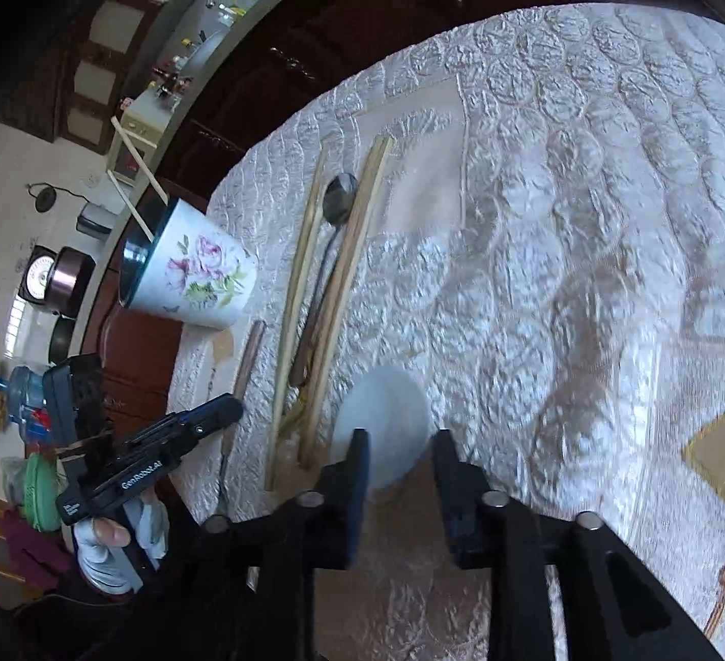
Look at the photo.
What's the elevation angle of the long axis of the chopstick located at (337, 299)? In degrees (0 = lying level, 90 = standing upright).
3°
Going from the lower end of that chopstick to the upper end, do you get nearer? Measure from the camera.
No
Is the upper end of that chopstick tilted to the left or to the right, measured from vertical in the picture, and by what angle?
14° right
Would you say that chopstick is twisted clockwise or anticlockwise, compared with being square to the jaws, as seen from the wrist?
Clockwise
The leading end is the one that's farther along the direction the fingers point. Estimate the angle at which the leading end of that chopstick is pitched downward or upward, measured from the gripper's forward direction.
67° up
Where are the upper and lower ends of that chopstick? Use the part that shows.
(385, 135) and (303, 468)
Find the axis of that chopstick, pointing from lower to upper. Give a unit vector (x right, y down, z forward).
x=0.20, y=-0.95, z=0.22
